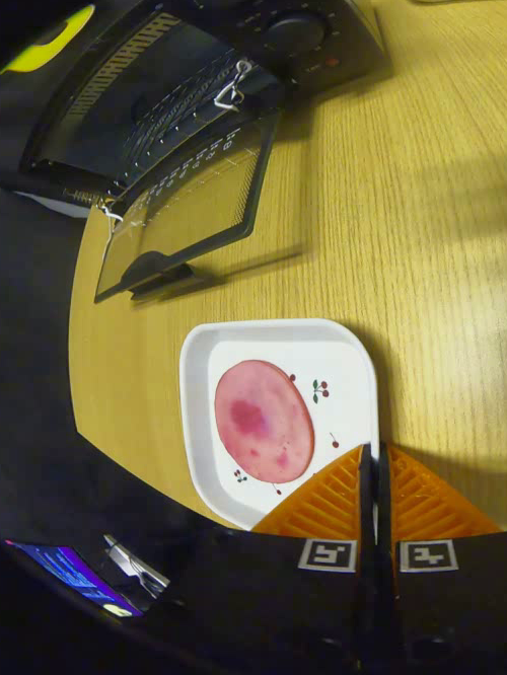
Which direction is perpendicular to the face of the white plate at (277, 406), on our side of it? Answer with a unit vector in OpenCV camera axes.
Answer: (-0.66, -0.05, -0.75)
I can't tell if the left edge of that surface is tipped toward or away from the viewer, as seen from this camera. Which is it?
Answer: Away from the viewer
